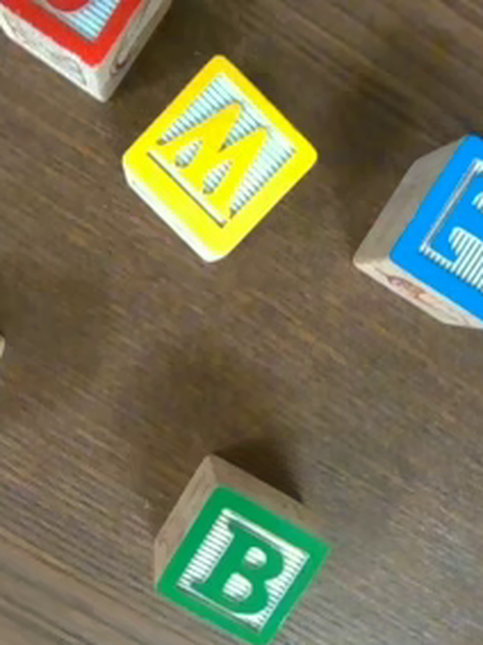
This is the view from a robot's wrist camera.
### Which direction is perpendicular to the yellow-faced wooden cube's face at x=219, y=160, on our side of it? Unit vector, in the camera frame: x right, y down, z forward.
[0.10, 0.03, -0.99]

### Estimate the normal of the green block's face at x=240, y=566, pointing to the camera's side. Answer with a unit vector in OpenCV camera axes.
[0.10, 0.04, -0.99]

